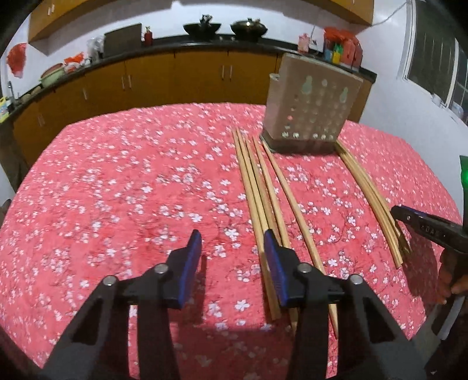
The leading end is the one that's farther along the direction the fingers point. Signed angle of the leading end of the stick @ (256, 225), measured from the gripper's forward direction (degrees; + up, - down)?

33

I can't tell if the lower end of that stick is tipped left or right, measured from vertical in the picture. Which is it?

Right.

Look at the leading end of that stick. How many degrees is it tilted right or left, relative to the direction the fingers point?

Left by 8 deg.

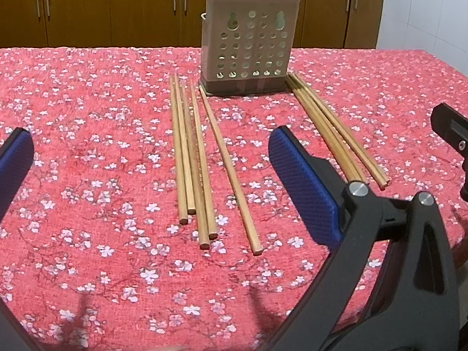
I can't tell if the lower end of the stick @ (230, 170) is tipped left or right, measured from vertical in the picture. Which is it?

Right.

